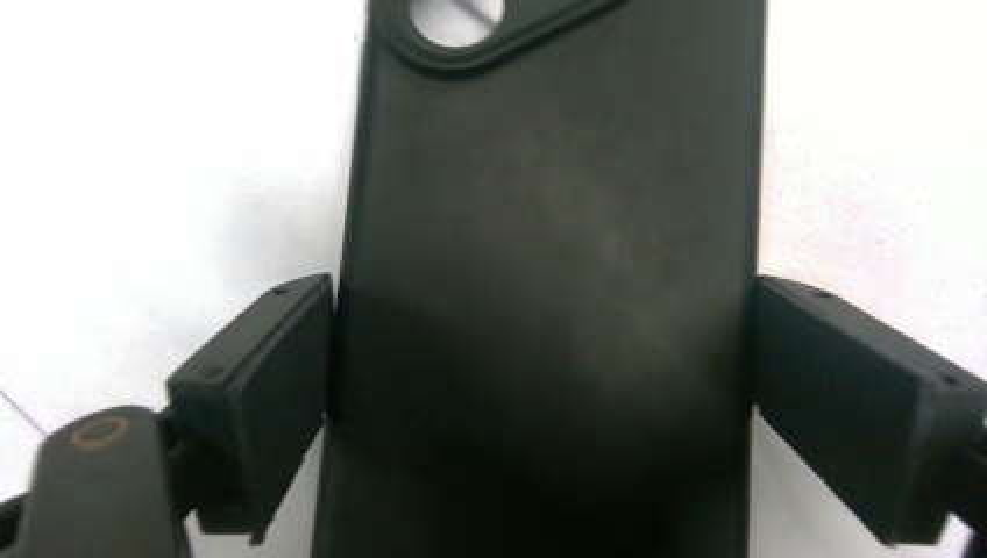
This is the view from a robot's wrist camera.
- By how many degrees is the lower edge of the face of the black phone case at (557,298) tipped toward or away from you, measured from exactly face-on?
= 1 degree toward
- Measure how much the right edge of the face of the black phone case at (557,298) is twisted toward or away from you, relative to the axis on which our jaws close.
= 2 degrees toward
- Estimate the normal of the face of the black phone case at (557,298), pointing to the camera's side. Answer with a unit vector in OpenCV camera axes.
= [-0.02, -0.05, -1.00]
